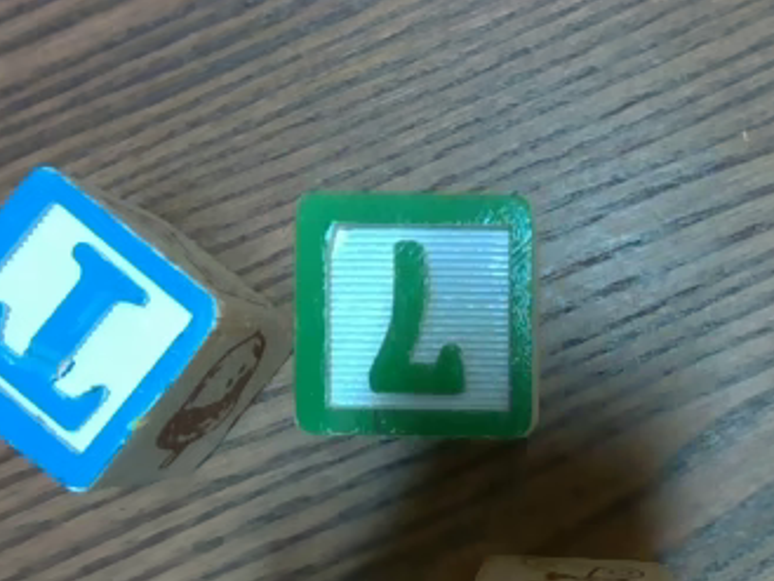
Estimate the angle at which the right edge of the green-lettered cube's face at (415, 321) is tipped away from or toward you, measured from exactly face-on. toward me by 10°
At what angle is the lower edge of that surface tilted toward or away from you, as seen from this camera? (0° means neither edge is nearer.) toward me by 6°
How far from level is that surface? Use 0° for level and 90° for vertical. 1°
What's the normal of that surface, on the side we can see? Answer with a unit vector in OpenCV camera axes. [-0.20, -0.13, -0.97]
